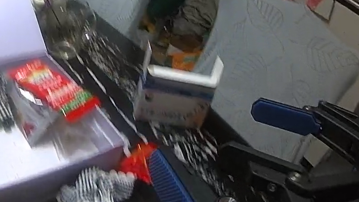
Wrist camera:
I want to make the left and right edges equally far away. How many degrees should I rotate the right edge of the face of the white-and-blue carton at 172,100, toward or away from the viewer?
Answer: Turn it 9 deg toward the viewer.
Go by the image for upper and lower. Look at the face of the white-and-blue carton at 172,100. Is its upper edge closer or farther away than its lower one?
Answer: Closer.
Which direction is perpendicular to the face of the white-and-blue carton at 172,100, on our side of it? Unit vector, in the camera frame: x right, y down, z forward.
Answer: (0.15, 0.57, -0.81)
